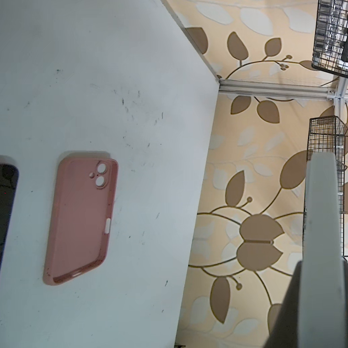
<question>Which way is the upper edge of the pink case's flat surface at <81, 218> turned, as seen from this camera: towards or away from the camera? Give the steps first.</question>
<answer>Normal (right, down, forward): [0.86, 0.08, -0.51]
Result: towards</answer>
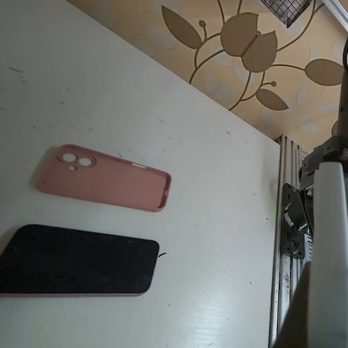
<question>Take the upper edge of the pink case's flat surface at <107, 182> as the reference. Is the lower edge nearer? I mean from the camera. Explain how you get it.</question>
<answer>Normal (right, down, forward): [0.37, -0.52, -0.77]
Result: yes</answer>
